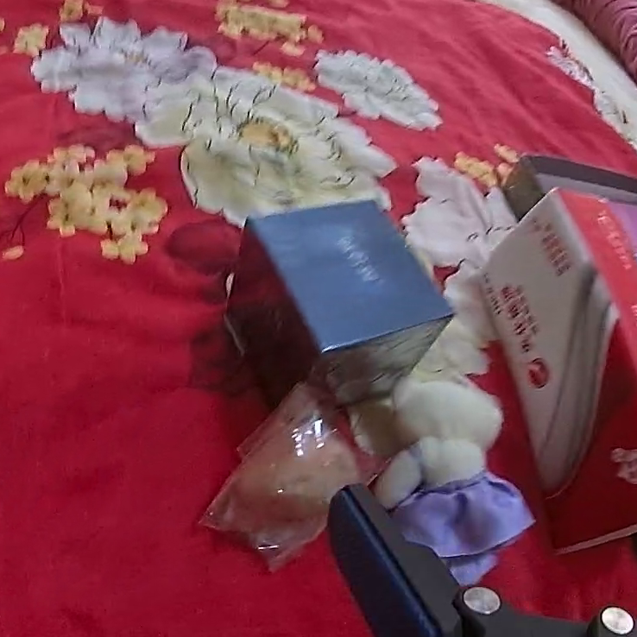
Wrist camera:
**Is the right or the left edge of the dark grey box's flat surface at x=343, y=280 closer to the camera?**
The left edge

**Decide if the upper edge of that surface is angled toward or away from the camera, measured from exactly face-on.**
Away from the camera

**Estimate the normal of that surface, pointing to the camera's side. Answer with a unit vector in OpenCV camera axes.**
[0.29, -0.57, -0.77]

